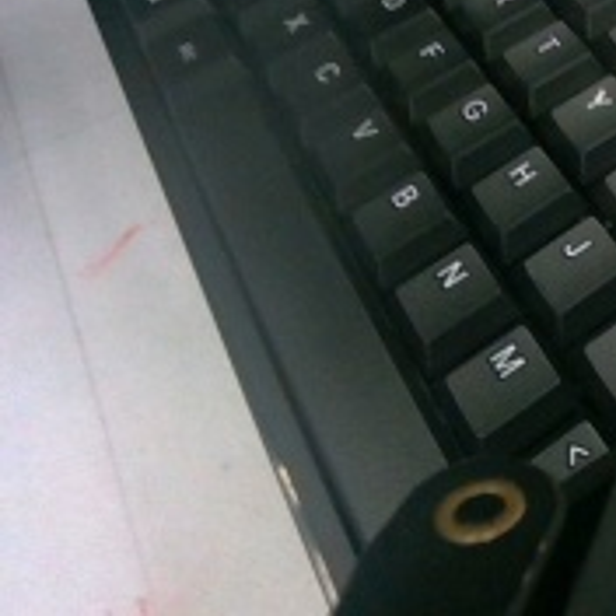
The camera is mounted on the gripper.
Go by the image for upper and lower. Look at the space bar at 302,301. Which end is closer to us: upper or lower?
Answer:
lower
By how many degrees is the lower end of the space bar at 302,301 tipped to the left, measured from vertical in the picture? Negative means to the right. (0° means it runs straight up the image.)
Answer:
-26
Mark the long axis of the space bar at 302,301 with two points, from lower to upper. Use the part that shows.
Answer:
410,517 and 189,71
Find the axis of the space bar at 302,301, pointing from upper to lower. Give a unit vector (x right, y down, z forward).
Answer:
[0.33, 0.72, -0.61]
